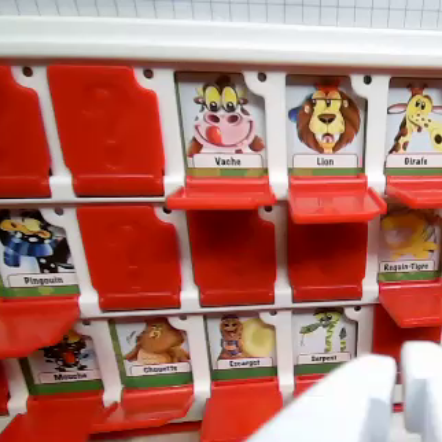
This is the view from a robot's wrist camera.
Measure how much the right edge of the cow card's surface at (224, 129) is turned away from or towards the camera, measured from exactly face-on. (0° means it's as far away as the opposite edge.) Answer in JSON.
{"direction": "towards", "degrees": 3}
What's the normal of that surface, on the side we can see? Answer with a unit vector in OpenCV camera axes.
(-0.07, 0.28, -0.96)
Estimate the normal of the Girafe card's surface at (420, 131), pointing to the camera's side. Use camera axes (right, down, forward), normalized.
(-0.07, 0.28, -0.96)
